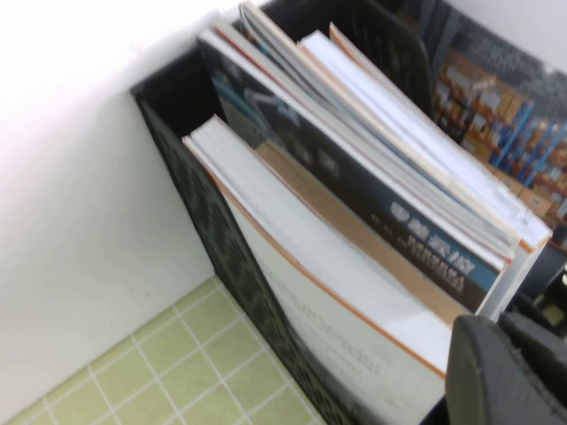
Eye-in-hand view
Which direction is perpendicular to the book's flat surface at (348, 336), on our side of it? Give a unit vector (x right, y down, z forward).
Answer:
[-0.68, 0.67, -0.31]
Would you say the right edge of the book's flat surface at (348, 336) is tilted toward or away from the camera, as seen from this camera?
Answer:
toward
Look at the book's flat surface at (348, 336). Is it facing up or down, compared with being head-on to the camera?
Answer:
down
